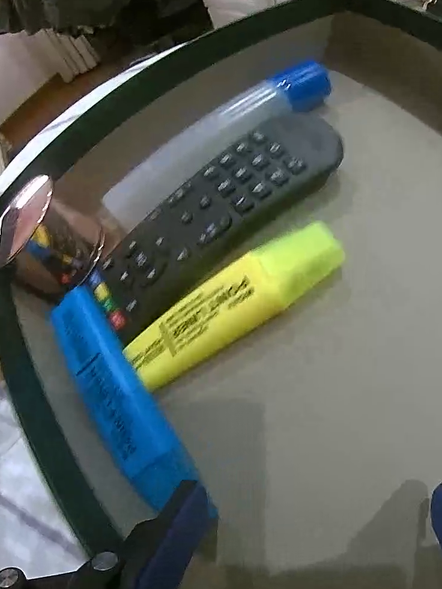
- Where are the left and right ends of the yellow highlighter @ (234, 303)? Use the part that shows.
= (138, 377) and (335, 236)
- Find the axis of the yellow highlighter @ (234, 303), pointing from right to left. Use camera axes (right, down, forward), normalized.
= [-0.81, 0.58, 0.12]
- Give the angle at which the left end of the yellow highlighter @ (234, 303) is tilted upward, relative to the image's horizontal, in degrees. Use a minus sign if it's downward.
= -36
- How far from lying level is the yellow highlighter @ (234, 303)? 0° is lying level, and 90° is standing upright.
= 2°
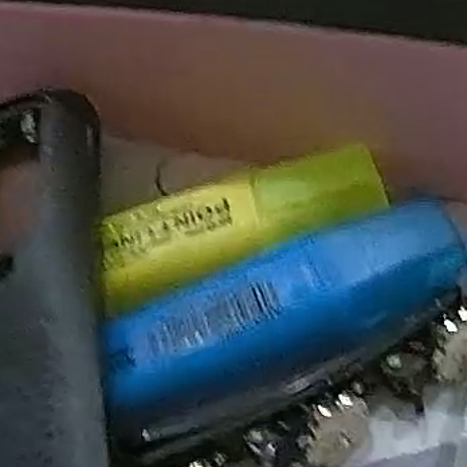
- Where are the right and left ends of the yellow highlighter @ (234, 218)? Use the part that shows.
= (378, 167) and (90, 269)
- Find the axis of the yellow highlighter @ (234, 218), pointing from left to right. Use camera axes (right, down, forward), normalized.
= [0.94, -0.33, -0.08]
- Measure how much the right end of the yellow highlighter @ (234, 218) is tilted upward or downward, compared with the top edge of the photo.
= Upward by 20°
